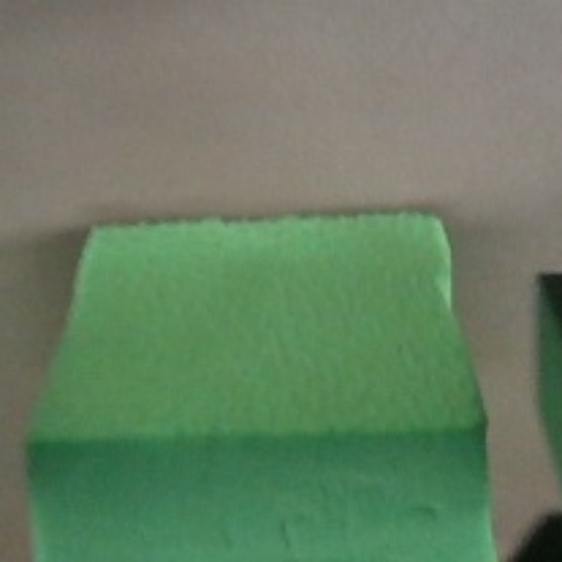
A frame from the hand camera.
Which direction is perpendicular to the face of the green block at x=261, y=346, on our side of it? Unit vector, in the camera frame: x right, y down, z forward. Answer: [-0.04, -0.81, -0.58]
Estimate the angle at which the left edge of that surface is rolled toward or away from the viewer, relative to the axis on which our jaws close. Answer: 0 degrees
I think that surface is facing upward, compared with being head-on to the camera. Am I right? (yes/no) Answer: Yes
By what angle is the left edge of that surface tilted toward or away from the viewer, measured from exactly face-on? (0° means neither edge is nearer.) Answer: 4 degrees away
